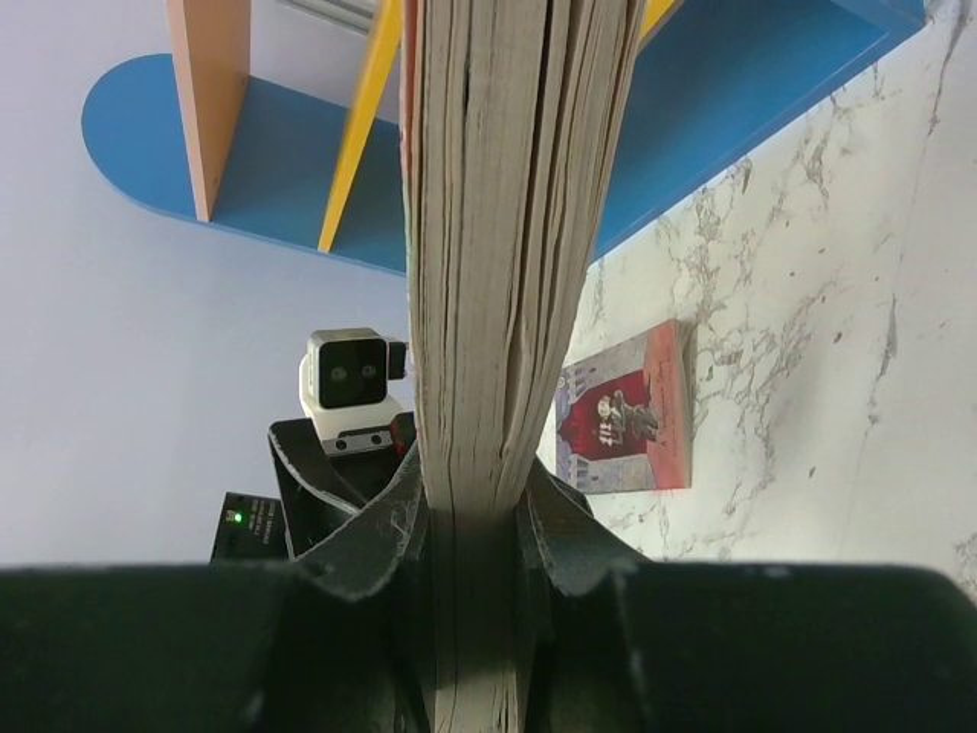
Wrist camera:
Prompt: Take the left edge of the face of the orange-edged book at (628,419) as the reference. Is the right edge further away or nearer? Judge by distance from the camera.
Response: Nearer

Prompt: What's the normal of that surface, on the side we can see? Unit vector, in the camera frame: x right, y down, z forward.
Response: [-0.93, -0.09, -0.35]

